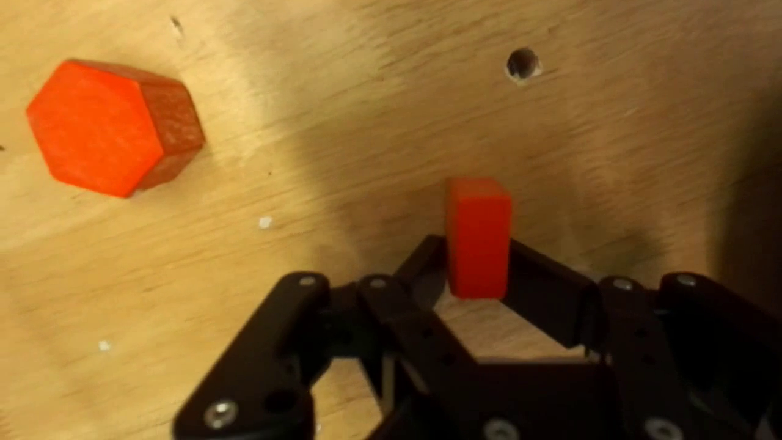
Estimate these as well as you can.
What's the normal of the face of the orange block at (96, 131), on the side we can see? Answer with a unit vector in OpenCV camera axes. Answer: [-0.02, 0.27, -0.96]
